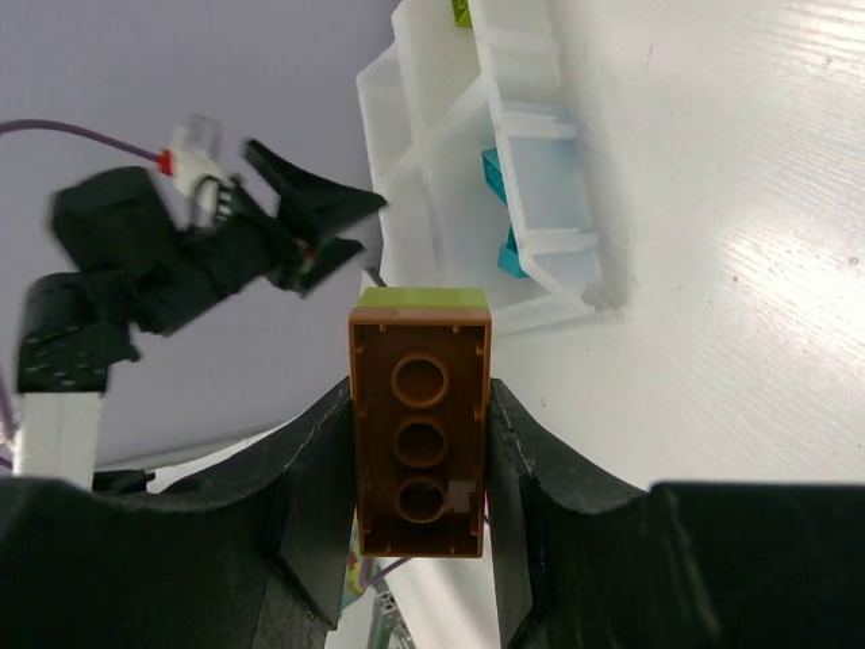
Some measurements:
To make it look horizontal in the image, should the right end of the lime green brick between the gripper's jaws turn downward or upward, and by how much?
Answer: 0 degrees.
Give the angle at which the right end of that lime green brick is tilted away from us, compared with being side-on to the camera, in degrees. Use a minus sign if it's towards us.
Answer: 0
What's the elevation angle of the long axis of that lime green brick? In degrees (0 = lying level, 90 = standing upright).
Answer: 63 degrees.
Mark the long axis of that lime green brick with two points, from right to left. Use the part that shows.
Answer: (487, 298) and (357, 298)
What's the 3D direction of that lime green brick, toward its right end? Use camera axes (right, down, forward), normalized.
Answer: [1.00, 0.00, 0.02]
